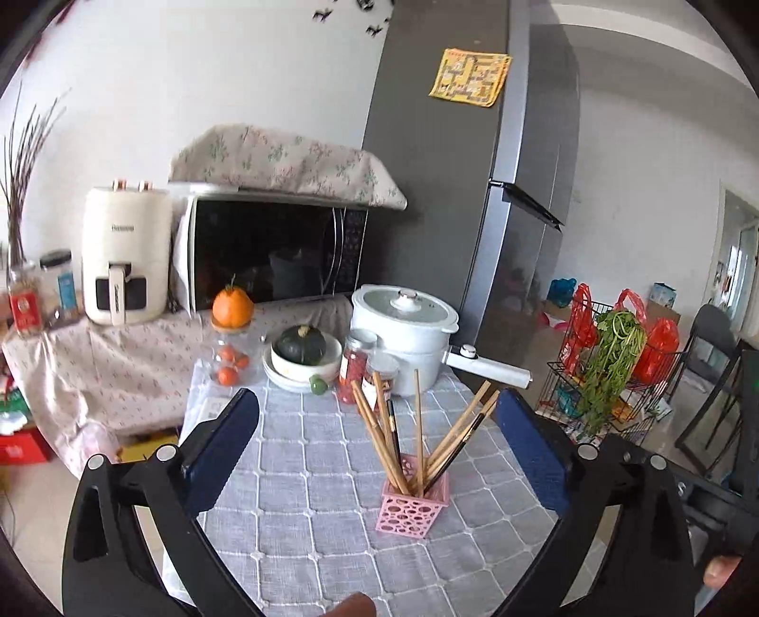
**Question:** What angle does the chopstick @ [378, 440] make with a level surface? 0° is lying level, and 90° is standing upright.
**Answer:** 47°

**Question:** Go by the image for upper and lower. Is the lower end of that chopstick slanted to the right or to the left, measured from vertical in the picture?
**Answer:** right

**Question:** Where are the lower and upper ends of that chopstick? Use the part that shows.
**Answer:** [405, 497] and [352, 381]

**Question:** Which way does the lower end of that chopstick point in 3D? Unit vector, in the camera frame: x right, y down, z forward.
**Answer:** x=0.39, y=0.91, z=-0.13

